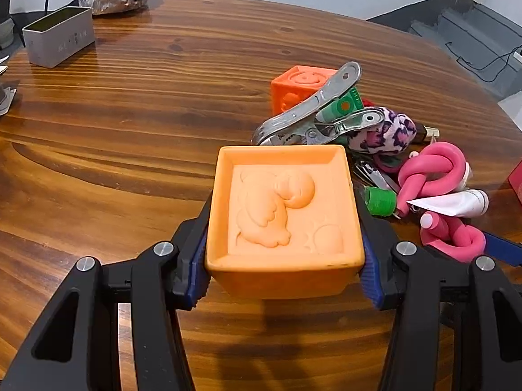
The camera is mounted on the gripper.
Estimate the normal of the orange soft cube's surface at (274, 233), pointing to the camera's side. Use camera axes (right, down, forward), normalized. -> x=-0.02, y=-0.53, z=-0.84
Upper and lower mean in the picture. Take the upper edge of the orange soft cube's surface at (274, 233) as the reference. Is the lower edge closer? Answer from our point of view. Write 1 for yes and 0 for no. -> 1
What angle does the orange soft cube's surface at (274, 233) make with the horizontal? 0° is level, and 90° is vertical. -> 9°
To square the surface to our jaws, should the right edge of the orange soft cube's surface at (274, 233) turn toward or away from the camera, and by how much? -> turn it 2° toward the camera
